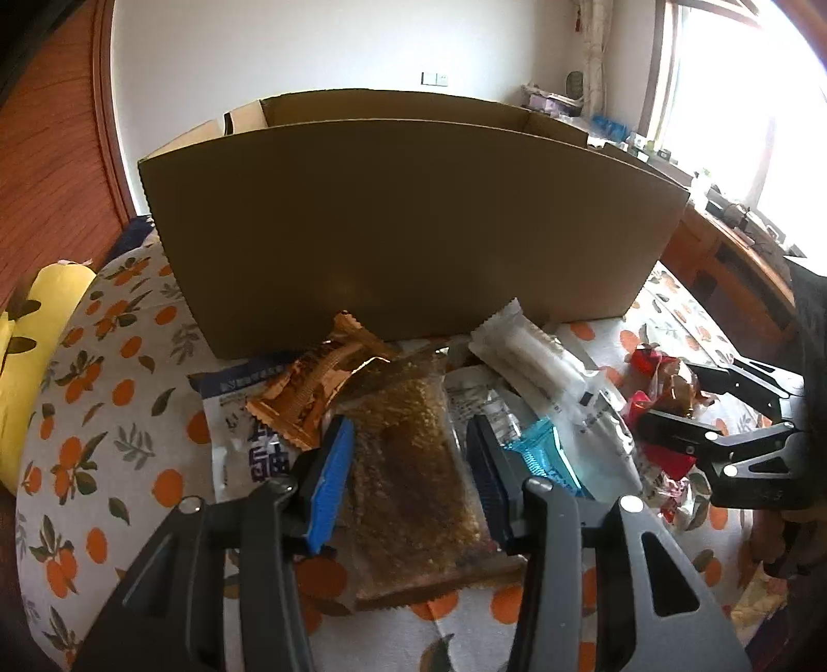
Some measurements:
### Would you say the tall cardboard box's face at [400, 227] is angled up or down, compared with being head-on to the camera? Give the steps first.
Normal (right, down, forward): [0.22, 0.75, -0.62]
Result: Down

